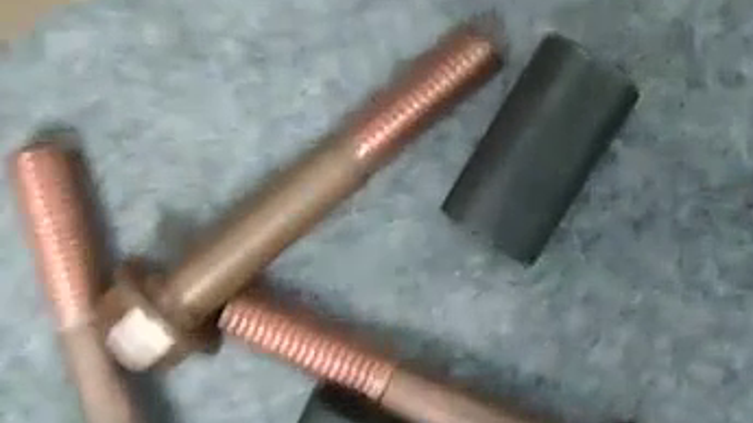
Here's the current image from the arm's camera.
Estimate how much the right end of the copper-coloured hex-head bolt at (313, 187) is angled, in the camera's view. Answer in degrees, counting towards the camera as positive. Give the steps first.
Ends: right (492, 35); left (114, 356)
Axis, left to right (right, down, forward): [0.74, -0.67, -0.08]
Result: 7
